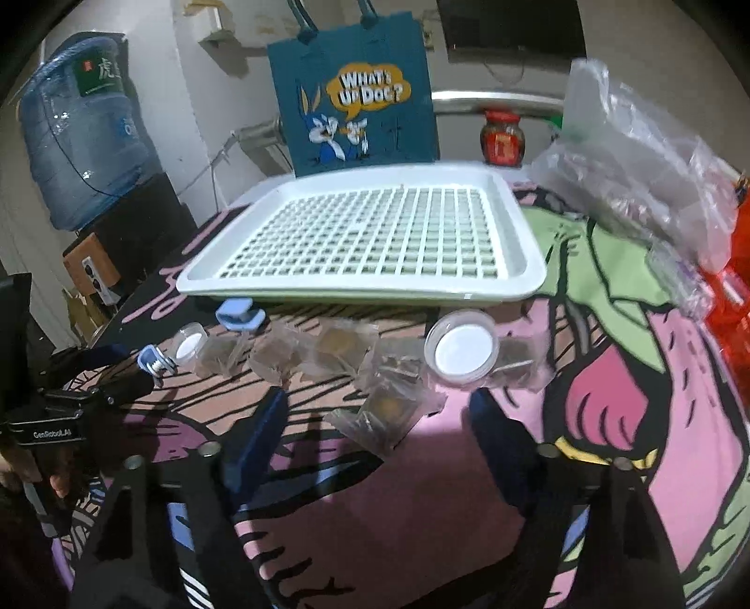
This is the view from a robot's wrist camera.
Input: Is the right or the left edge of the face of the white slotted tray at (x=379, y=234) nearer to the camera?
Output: the right edge
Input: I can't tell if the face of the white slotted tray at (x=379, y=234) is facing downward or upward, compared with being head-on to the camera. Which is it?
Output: upward
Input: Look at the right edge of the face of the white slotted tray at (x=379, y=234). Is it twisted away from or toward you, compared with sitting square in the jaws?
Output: toward me
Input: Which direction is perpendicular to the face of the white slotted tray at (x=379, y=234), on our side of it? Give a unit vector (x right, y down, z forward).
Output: (-0.16, -0.72, -0.67)
